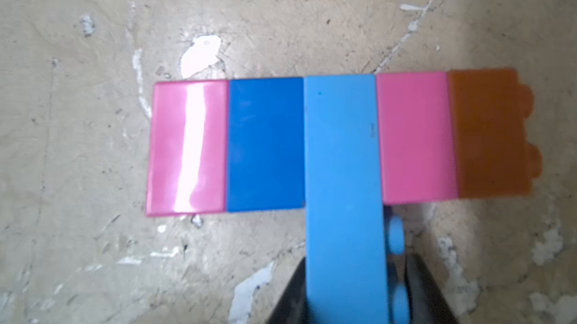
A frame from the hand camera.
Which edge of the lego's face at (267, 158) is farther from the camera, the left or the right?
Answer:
the left edge
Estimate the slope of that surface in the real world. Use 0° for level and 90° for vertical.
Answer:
2°
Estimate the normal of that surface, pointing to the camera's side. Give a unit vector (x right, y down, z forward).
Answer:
(-0.16, 0.03, -0.99)
